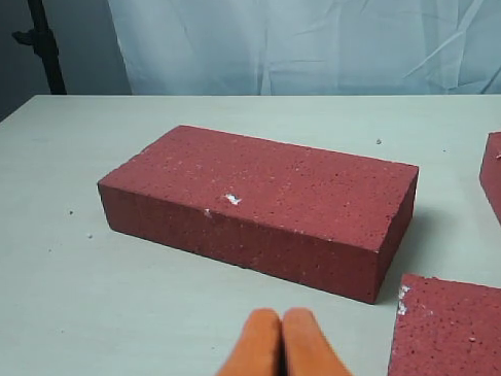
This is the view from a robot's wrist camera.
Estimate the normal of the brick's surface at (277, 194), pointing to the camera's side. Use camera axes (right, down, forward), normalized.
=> (-0.08, -0.85, -0.52)
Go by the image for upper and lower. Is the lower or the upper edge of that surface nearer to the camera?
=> Lower.
